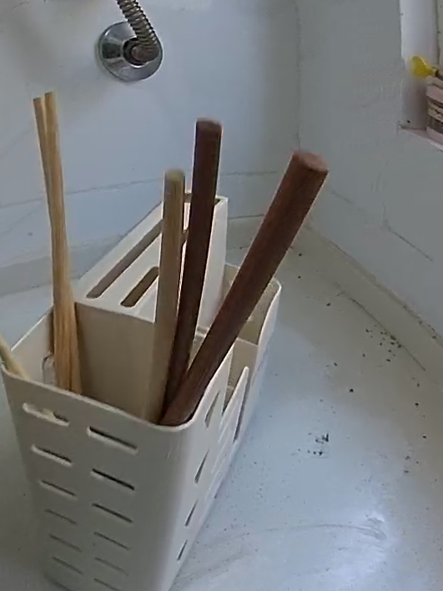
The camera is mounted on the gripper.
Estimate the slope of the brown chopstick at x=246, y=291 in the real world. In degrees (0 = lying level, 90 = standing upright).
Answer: 71°
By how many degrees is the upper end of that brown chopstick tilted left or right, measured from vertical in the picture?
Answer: 28° right
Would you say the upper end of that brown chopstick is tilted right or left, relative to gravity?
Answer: right
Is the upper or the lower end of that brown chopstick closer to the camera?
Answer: upper
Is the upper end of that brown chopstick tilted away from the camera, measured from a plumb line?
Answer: no
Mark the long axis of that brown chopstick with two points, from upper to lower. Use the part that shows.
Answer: x=313, y=153 and x=168, y=427
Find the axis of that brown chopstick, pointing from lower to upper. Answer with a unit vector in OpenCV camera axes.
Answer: (0.35, -0.67, -0.65)
